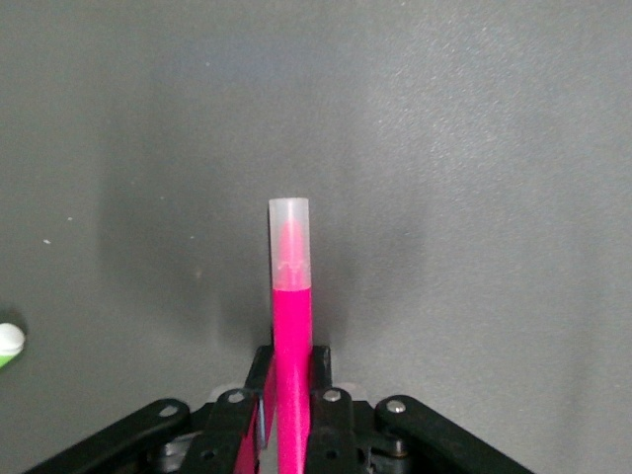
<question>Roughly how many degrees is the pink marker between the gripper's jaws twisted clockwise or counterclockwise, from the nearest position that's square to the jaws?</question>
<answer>0°</answer>
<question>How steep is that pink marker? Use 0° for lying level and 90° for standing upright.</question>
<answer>4°</answer>
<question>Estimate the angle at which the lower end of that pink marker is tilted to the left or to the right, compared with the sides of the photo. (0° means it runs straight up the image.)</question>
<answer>1° right</answer>
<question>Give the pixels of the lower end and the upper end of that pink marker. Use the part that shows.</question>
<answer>(295, 473) and (289, 198)</answer>
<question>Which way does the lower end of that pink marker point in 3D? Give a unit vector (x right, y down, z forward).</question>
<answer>(0.02, 1.00, -0.02)</answer>
